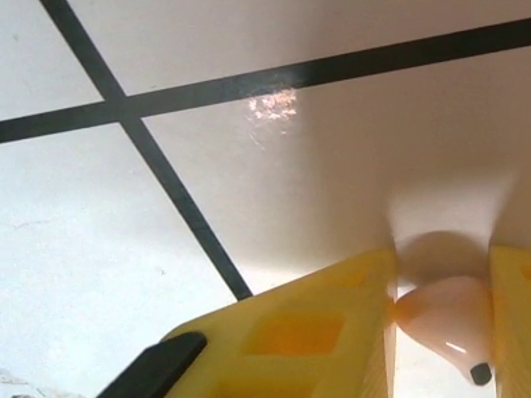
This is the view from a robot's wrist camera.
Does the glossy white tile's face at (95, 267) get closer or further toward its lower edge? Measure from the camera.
Further.
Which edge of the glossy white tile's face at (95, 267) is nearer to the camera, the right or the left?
Right.
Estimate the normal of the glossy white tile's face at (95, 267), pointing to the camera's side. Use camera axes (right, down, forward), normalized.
[-0.30, 0.68, -0.66]
